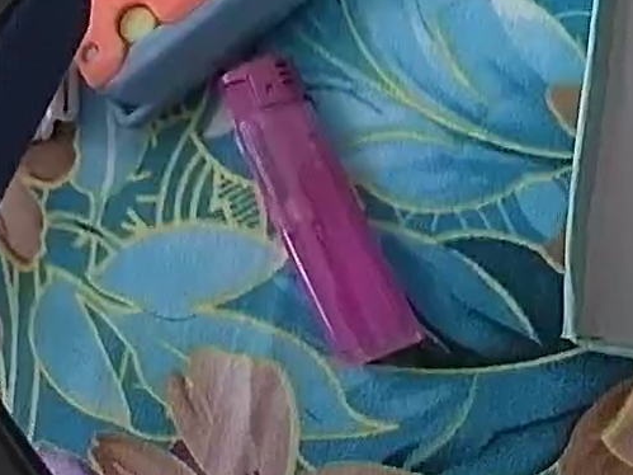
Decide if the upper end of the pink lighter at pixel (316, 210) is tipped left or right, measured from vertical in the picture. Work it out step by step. Ends: upper (252, 59); lower (388, 356)
Result: Left.
